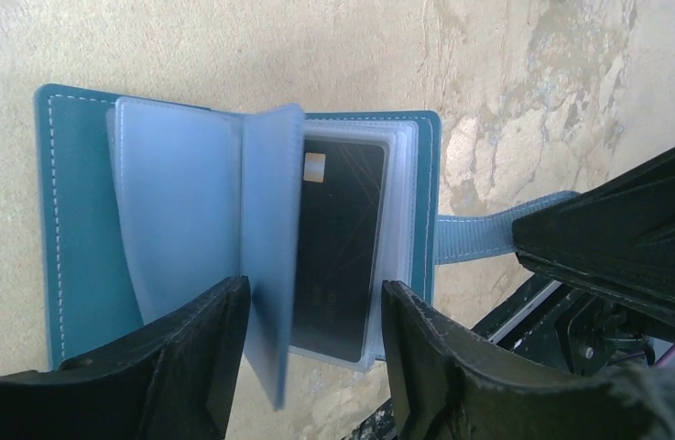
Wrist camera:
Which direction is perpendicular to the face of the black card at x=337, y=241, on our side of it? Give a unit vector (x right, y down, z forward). (-0.21, 0.07, -0.97)
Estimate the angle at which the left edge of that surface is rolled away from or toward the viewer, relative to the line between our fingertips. 13 degrees away
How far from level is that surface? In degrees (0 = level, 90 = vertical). 43 degrees
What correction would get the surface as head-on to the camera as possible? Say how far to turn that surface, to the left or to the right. Turn it 12 degrees right
